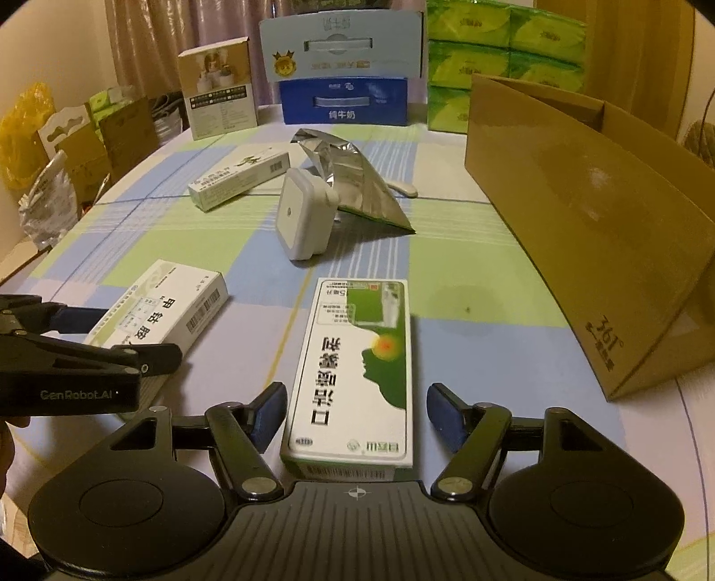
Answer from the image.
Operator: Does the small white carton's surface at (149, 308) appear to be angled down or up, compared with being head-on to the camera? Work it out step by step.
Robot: Normal (right, down, forward): (0.02, -0.73, -0.68)
Result: Up
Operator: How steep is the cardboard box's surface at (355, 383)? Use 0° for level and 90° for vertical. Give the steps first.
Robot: Normal (right, down, forward): (-0.04, -0.73, -0.68)
Up: (-0.03, -0.72, -0.69)
Result: 1°
